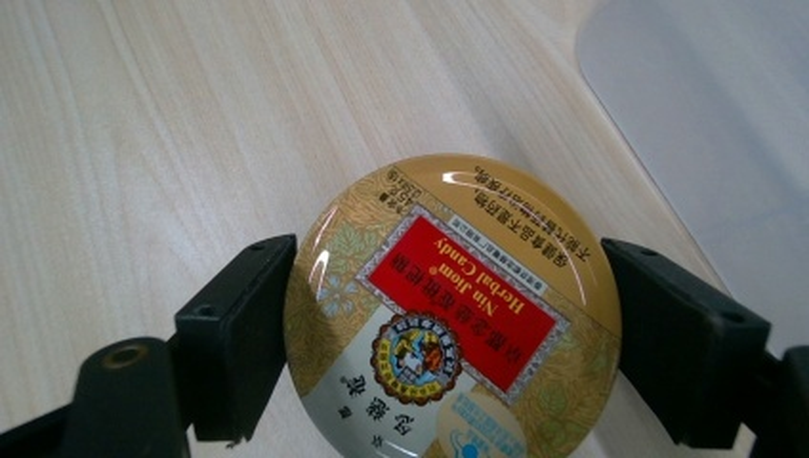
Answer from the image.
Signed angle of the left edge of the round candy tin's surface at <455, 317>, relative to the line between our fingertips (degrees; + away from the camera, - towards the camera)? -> 2
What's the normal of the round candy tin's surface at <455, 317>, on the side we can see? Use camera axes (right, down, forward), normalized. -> x=-0.03, y=-0.13, z=-0.99
